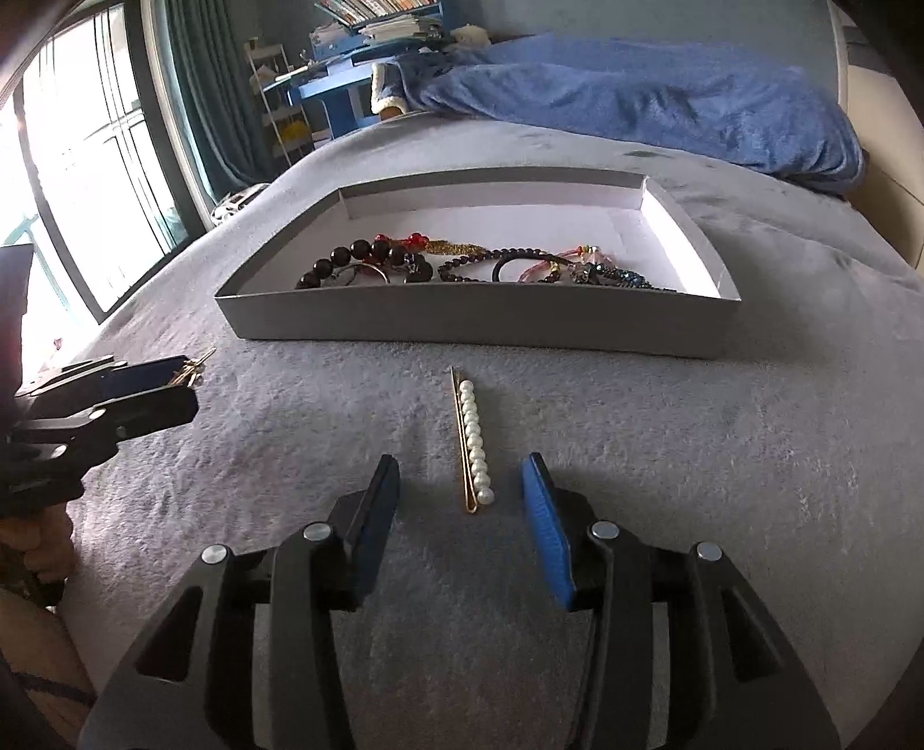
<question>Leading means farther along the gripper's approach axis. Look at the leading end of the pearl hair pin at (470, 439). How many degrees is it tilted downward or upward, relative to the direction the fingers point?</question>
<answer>31 degrees upward.</answer>
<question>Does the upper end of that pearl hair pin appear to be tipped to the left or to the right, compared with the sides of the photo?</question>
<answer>To the left.</answer>
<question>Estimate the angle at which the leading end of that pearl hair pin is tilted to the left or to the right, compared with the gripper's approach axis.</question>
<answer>7 degrees to the left.</answer>
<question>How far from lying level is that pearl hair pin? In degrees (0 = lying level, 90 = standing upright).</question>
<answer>1 degree.</answer>
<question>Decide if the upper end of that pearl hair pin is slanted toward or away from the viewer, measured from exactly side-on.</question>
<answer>Away from the viewer.</answer>
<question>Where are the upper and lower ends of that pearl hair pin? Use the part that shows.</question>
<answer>(459, 367) and (481, 511)</answer>
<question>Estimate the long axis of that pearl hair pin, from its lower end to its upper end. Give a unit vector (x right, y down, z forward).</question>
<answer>[-0.11, -0.71, 0.70]</answer>
